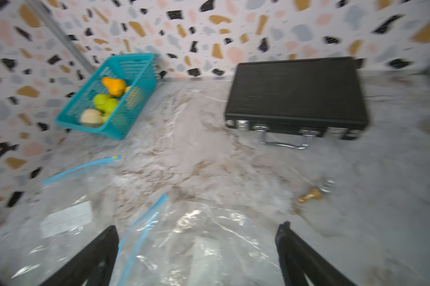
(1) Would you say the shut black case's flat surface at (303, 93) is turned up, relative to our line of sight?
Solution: yes
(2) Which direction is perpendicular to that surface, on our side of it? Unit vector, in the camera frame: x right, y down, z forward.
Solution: [-0.19, -0.51, -0.84]
